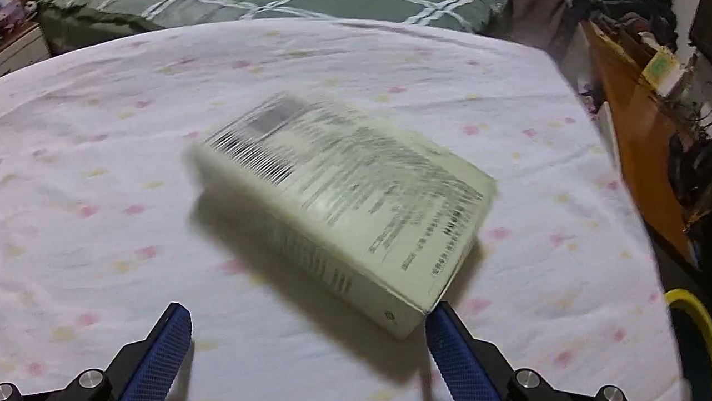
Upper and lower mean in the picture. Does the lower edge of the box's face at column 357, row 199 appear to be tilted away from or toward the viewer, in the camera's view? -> Toward
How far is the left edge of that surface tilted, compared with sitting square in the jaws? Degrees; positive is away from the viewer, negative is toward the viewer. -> -1
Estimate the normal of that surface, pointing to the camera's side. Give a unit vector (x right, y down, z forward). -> (0.15, -0.58, -0.80)
